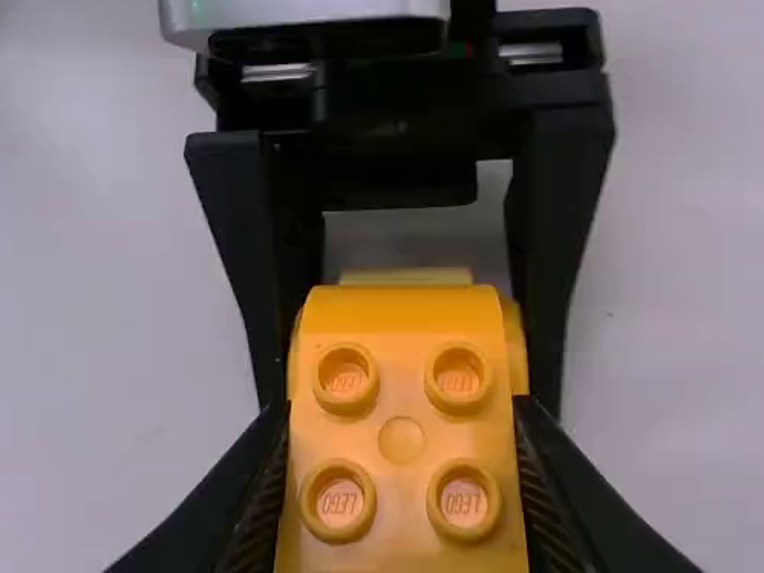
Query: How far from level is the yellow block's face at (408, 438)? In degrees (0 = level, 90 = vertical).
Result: 13 deg
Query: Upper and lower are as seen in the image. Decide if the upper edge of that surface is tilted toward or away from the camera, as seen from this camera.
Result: away from the camera
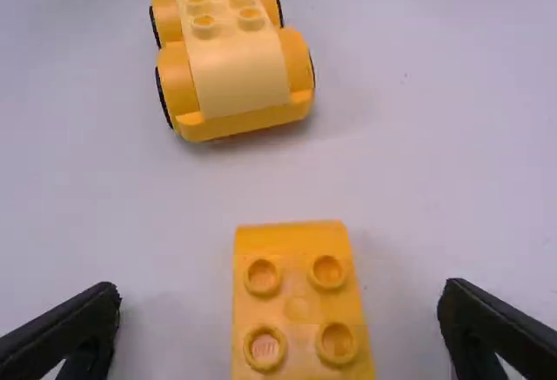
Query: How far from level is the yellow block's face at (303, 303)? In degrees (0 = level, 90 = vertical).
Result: 2 deg
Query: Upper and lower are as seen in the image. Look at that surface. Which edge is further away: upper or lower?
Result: the upper edge
